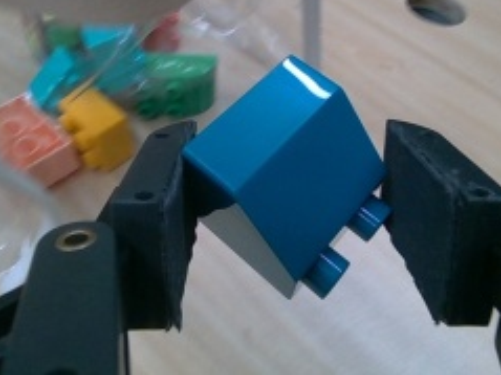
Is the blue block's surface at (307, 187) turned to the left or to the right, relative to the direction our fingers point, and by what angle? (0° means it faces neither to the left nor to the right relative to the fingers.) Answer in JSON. {"direction": "right", "degrees": 32}
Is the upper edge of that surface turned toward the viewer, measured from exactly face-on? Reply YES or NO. YES
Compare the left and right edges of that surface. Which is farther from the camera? The right edge
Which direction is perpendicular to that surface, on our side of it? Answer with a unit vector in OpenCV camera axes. x=0.52, y=0.19, z=-0.83
